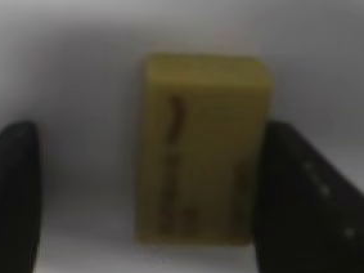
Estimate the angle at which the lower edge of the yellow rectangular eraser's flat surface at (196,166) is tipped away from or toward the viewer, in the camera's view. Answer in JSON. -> {"direction": "away", "degrees": 33}
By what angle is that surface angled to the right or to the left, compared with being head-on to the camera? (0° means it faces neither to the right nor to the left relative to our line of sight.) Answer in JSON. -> {"direction": "right", "degrees": 8}
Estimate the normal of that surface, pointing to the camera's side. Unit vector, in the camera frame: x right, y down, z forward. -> (0.09, 0.51, -0.86)
